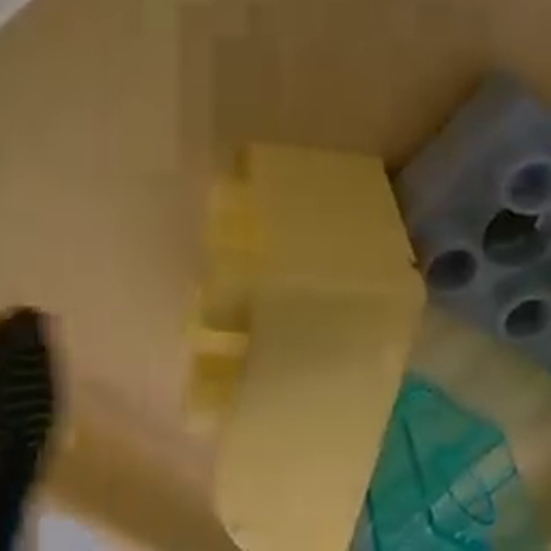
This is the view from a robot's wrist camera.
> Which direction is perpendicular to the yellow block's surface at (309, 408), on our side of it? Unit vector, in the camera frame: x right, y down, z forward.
[0.04, 0.58, -0.81]
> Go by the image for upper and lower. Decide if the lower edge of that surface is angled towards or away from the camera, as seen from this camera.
away from the camera
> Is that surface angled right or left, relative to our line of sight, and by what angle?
right by 6°
